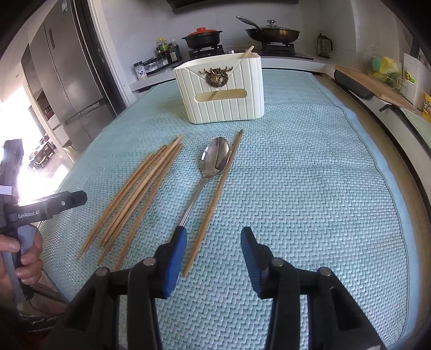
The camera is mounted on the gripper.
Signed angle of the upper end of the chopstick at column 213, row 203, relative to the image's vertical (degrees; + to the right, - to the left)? 21
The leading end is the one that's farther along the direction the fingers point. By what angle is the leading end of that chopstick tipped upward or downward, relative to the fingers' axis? Up by 40 deg
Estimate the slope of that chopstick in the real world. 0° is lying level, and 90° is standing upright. 0 deg
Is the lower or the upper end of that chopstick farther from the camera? Upper
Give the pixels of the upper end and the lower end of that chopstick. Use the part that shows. column 242, row 129 and column 184, row 276
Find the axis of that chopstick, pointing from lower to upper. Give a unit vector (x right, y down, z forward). (0.32, -0.73, 0.60)
